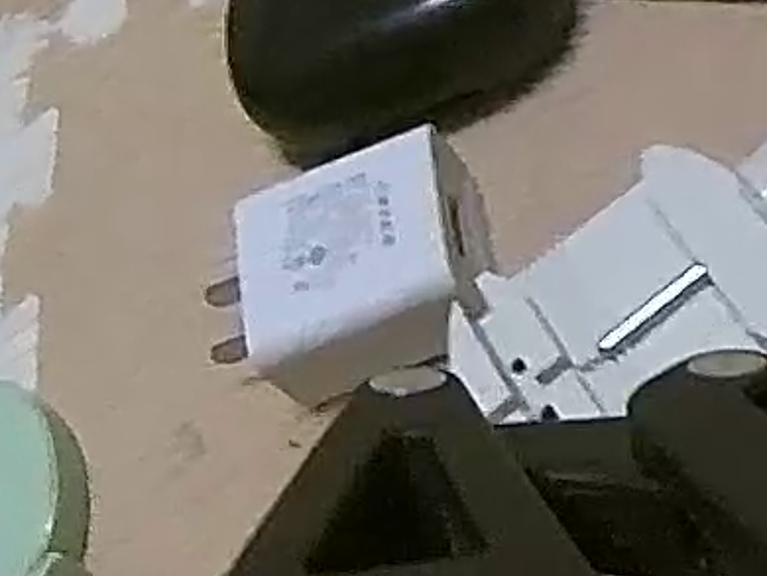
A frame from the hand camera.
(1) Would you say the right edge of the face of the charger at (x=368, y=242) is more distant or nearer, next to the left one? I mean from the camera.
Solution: Nearer
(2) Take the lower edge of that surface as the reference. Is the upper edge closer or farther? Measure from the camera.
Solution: Farther
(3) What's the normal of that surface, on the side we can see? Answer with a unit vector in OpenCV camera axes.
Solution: [-0.47, -0.39, -0.79]
